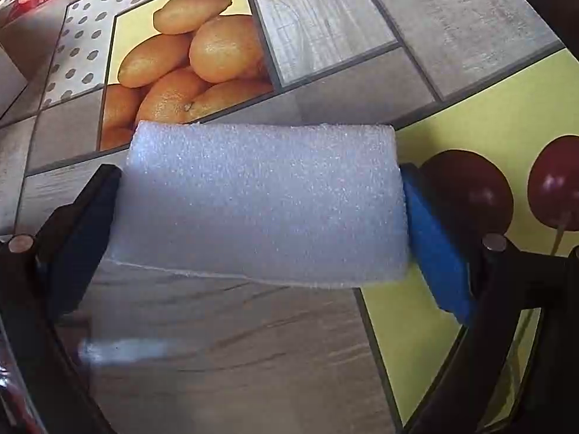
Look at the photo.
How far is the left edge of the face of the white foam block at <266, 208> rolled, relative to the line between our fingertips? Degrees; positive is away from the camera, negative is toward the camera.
7
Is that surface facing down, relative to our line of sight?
Nope
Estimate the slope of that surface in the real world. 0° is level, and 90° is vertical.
14°
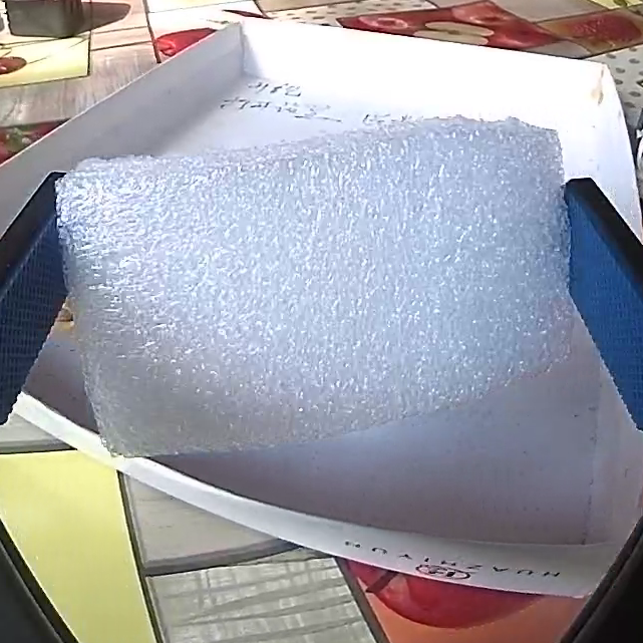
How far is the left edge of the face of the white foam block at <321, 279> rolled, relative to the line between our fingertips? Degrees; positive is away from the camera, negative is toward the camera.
-5
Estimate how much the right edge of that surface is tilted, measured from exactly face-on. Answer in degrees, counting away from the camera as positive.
7
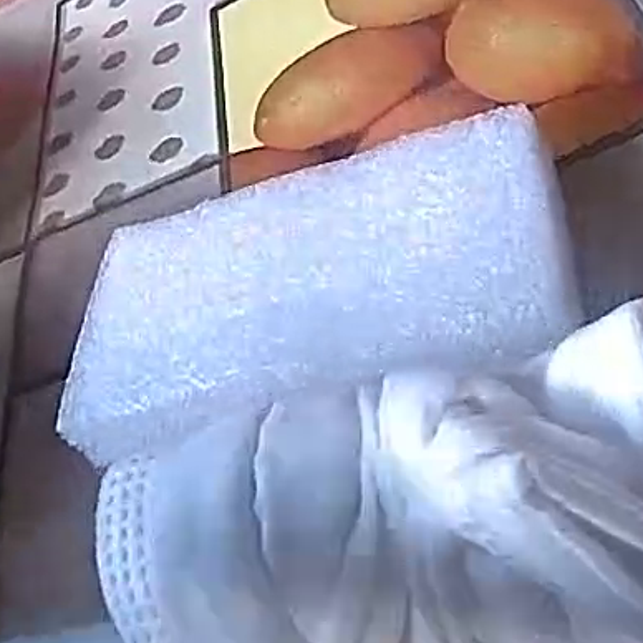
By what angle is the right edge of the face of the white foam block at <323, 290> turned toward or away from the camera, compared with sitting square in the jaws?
Toward by 22°
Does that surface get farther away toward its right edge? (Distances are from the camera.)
Nope
